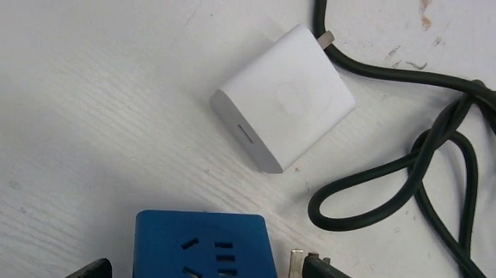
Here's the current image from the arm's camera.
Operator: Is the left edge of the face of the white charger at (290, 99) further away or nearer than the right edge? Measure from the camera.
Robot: nearer
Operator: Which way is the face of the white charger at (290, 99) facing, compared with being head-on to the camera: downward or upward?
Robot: up
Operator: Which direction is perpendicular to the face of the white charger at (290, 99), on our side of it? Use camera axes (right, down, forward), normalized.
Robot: (0.31, -0.10, -0.95)
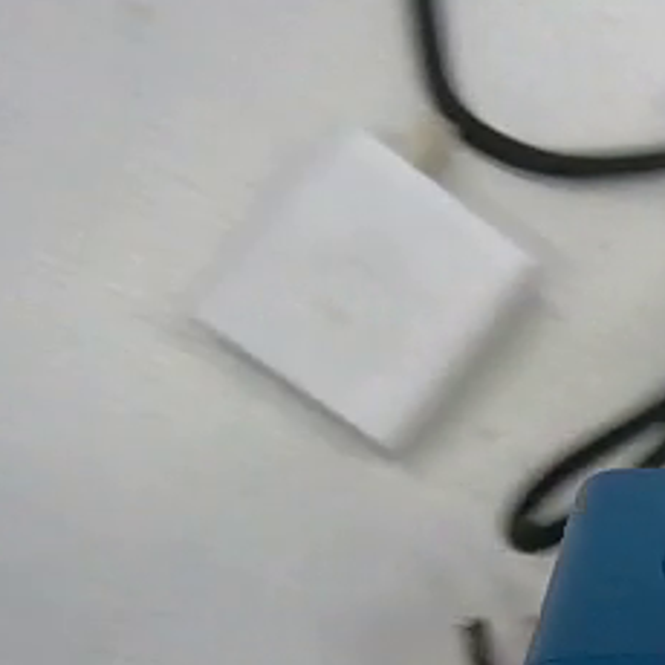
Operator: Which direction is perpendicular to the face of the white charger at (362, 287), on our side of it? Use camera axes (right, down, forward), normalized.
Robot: (-0.08, -0.16, -0.98)
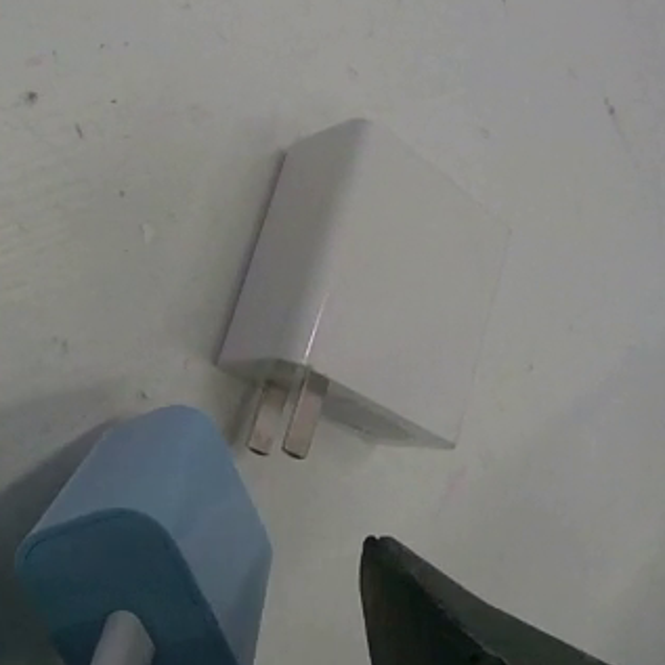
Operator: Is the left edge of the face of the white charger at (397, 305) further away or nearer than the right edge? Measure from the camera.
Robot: nearer
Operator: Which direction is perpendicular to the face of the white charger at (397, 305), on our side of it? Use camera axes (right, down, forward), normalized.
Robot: (0.64, -0.08, -0.76)
